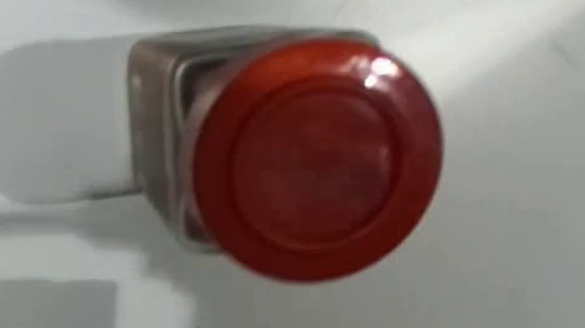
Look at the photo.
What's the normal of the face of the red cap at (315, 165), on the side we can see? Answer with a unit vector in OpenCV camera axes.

(0.21, 0.28, -0.94)

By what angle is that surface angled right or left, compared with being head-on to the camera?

14° right

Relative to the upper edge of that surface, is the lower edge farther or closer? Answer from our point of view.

Farther

